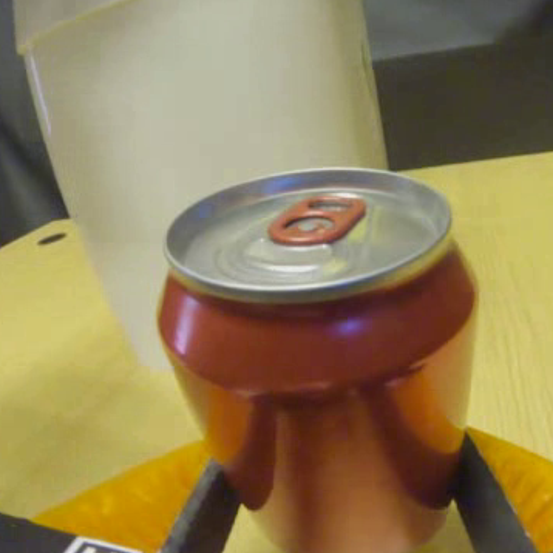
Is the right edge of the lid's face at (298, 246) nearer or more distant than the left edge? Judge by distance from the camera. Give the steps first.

Normal (right, down, forward): (-0.17, -0.80, -0.58)
Result: Nearer

